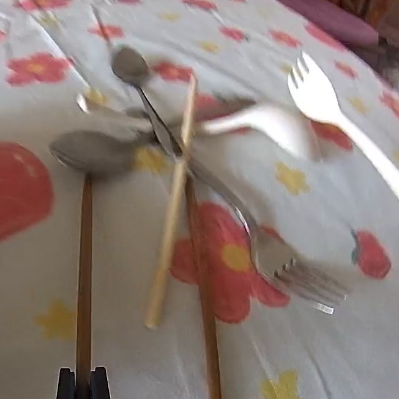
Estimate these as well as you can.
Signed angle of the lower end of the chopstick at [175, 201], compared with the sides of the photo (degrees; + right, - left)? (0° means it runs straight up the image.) -10
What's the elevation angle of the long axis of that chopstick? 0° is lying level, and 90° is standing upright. 1 degree
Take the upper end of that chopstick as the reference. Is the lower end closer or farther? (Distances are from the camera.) closer
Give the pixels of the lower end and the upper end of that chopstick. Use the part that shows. [150, 328] and [194, 74]
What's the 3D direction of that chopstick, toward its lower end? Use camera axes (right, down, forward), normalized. (-0.10, 0.73, -0.68)
